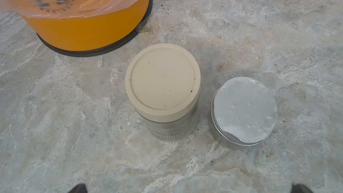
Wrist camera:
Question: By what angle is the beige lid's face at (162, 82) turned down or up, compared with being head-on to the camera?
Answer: up by 25 deg

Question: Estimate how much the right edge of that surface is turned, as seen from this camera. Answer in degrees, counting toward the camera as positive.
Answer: 9

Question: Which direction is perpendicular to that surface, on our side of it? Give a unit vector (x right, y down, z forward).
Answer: [-0.11, -0.36, -0.93]

